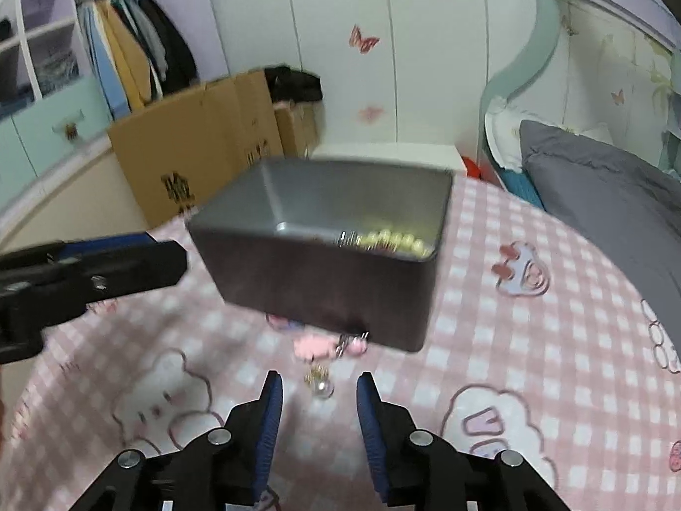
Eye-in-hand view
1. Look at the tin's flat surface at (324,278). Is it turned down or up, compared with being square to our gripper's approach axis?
down
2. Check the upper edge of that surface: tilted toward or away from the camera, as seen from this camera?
toward
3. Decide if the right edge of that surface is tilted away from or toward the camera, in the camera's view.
toward
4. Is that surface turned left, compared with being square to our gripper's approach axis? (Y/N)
Y
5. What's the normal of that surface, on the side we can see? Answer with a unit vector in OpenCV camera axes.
[-0.36, 0.62, -0.70]
